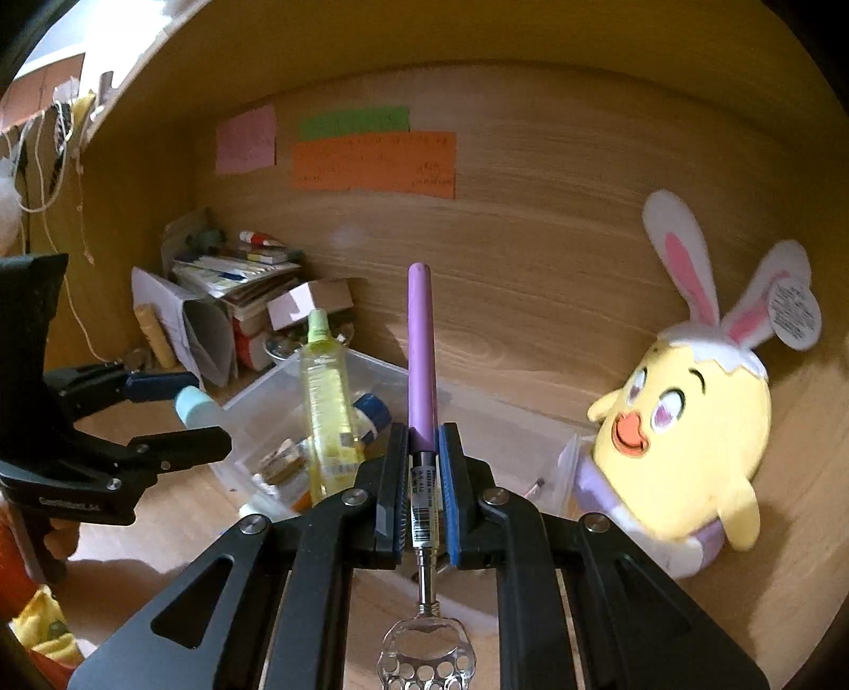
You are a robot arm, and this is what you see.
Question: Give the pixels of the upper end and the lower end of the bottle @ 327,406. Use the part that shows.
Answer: 320,309 and 340,502

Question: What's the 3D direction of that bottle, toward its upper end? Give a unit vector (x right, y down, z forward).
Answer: (-0.24, -0.77, 0.59)

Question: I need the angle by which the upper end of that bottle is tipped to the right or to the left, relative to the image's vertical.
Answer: Left by 6°

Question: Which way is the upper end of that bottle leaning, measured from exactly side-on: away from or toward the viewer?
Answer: Away

